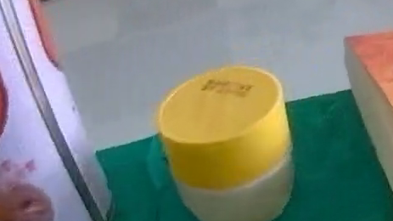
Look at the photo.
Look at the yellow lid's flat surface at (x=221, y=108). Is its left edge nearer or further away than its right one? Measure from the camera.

Further away

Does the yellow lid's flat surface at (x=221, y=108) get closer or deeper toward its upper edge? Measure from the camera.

Deeper

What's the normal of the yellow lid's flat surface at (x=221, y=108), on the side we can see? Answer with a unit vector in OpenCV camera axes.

[-0.25, -0.77, -0.59]

